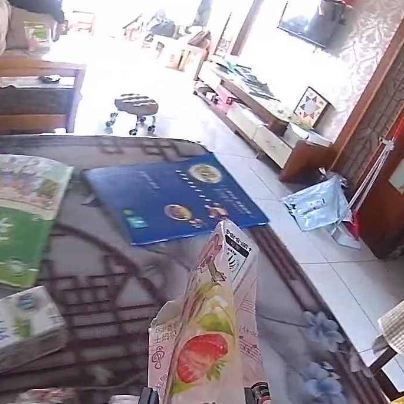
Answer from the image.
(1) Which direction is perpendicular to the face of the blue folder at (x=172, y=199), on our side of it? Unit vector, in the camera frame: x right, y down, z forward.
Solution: (0.33, -0.79, -0.51)
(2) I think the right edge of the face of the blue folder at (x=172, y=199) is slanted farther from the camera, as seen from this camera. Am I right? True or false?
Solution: true
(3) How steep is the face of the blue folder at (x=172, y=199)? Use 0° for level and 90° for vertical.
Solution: 1 degree
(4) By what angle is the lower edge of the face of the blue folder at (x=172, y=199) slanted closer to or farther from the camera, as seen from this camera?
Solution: closer by 56 degrees
